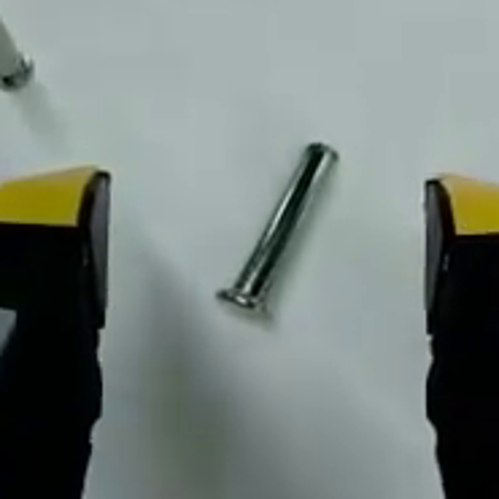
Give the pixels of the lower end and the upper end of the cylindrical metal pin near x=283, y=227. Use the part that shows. x=239, y=307 and x=326, y=144
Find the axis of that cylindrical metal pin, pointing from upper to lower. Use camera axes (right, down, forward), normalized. x=-0.46, y=0.86, z=-0.23
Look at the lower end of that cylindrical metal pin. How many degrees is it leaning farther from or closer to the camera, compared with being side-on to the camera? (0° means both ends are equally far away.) 17 deg closer to the camera
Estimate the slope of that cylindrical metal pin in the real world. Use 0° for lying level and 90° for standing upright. 0 deg
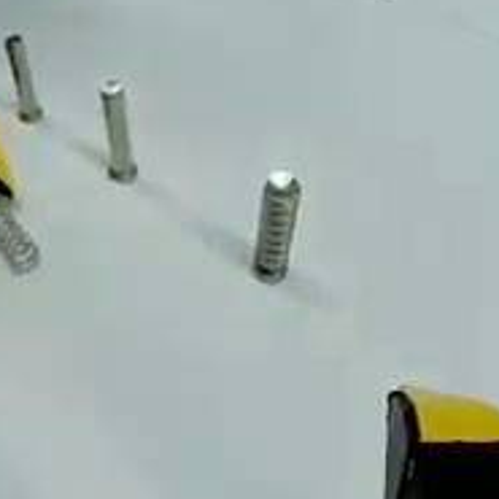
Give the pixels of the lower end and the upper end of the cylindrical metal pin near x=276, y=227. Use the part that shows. x=267, y=282 and x=284, y=171
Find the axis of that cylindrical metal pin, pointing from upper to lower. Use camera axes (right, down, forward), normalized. x=-0.07, y=0.67, z=0.74
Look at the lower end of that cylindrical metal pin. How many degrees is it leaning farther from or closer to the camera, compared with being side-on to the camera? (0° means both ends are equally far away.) 46 deg farther from the camera
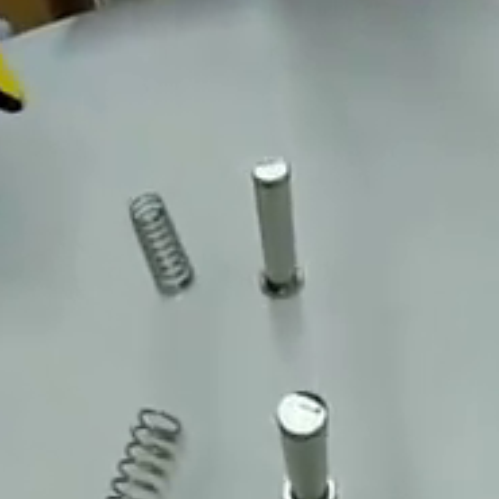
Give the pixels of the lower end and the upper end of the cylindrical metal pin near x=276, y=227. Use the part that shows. x=281, y=295 and x=271, y=159
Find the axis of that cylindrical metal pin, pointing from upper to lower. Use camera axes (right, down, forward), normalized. x=0.09, y=0.66, z=0.74
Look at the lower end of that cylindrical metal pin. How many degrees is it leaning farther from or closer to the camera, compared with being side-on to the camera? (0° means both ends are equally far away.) 47 deg farther from the camera
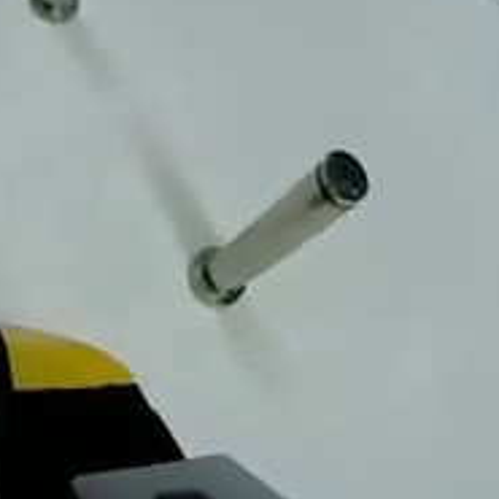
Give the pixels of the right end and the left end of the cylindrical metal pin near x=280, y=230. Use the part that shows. x=360, y=162 and x=195, y=293
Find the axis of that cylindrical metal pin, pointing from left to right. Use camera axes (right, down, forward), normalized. x=0.48, y=-0.35, z=-0.80
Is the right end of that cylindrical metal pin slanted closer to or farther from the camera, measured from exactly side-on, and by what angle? 52 deg closer to the camera
